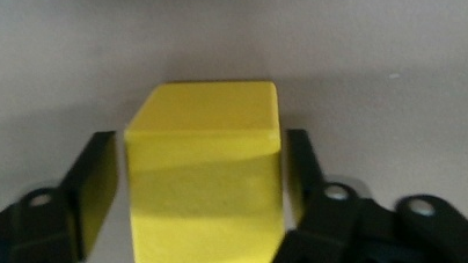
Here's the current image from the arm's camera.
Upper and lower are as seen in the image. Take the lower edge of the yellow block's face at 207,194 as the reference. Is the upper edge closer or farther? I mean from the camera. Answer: closer
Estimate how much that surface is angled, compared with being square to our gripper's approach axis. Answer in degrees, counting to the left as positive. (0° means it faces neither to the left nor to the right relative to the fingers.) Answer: 5
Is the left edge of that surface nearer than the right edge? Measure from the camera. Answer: no
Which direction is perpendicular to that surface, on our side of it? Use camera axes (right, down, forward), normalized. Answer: [-0.07, 0.39, -0.92]
